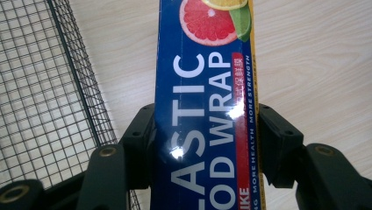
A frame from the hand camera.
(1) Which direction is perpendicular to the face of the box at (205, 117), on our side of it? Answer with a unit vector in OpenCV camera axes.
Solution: x=-0.06, y=-0.21, z=-0.97
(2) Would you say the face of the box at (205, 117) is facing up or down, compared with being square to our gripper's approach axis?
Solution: up
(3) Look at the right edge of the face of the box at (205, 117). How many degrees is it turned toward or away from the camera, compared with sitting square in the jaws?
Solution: 3 deg toward
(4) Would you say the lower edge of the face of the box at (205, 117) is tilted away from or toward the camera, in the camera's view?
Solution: toward
